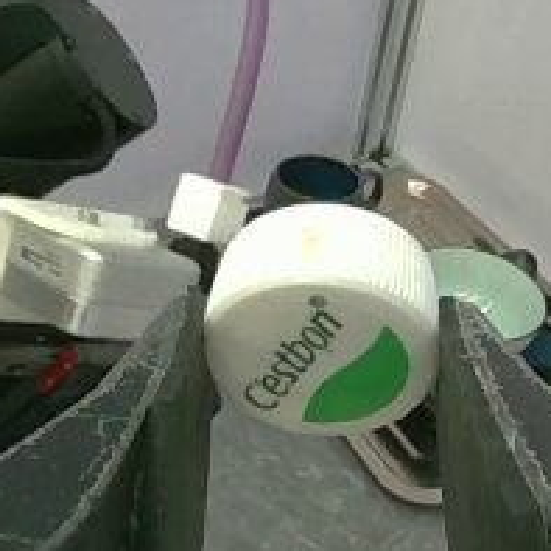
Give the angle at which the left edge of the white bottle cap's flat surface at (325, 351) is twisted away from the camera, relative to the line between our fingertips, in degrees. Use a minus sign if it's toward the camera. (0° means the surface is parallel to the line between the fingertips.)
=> 1
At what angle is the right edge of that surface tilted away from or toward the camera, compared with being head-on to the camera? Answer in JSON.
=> {"direction": "toward", "degrees": 1}
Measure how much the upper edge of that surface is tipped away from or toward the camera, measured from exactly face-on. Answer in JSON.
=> {"direction": "toward", "degrees": 46}
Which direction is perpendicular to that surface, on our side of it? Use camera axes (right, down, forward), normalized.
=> x=-0.05, y=0.68, z=-0.74
